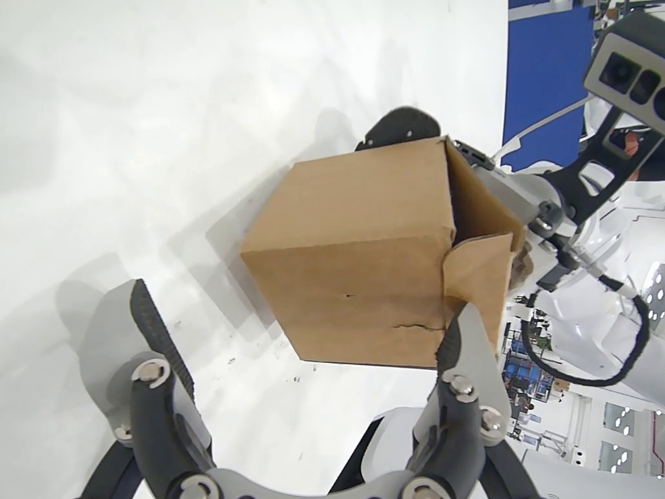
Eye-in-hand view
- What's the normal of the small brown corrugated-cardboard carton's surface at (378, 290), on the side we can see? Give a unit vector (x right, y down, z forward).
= x=-0.16, y=0.61, z=-0.77
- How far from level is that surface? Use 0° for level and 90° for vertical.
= 68°
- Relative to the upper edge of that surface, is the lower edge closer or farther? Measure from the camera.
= Farther
